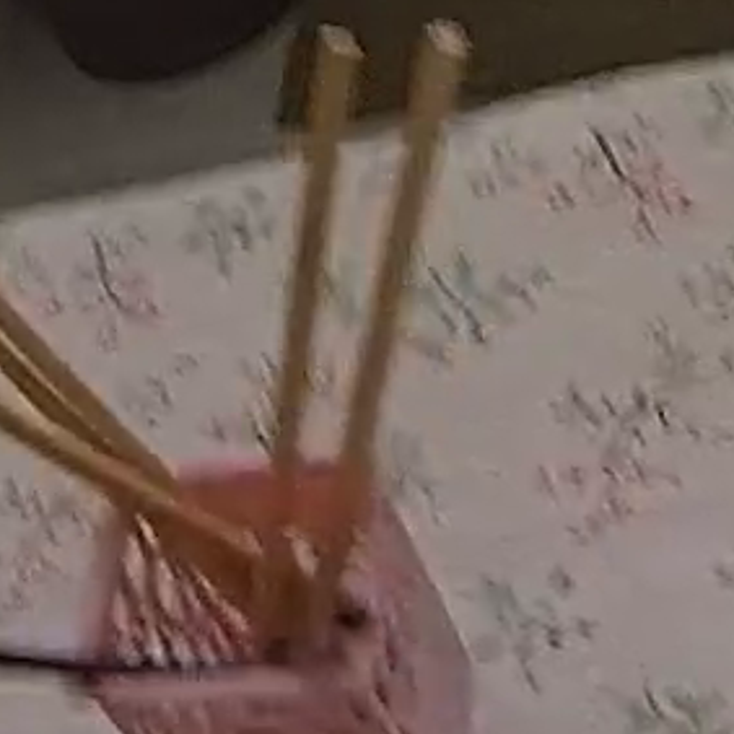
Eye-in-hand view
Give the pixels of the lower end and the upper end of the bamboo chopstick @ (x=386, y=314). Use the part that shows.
(x=328, y=605) and (x=447, y=21)
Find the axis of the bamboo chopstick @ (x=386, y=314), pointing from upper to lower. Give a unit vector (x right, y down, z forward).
x=-0.19, y=0.92, z=0.36
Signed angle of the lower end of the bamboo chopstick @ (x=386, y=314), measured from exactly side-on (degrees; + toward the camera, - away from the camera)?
-20
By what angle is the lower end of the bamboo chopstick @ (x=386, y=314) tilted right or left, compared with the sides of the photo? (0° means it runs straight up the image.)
left by 12 deg
